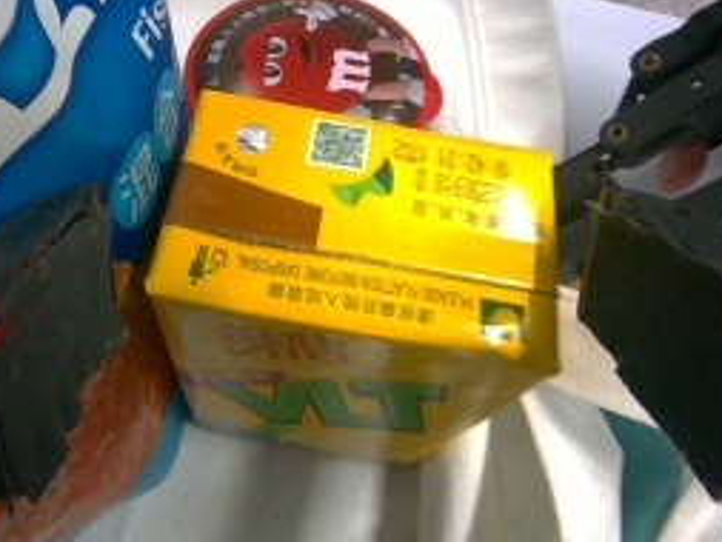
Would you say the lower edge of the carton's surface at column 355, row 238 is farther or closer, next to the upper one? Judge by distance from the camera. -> closer
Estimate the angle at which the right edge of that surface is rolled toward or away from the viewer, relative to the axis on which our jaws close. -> 3 deg away from the viewer
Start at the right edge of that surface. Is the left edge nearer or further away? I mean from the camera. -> nearer
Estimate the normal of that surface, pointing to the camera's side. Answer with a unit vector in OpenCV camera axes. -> x=0.15, y=-0.37, z=-0.92
